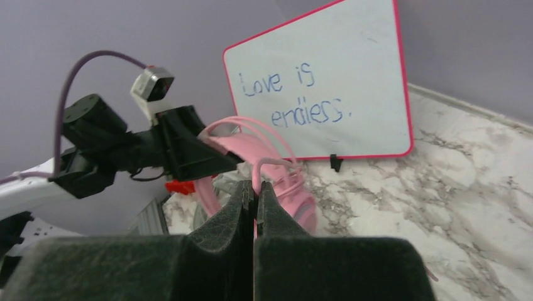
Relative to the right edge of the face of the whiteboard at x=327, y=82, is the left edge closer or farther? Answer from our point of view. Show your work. Normal (right, down, forward): x=-0.62, y=0.29, z=-0.73
Result: farther
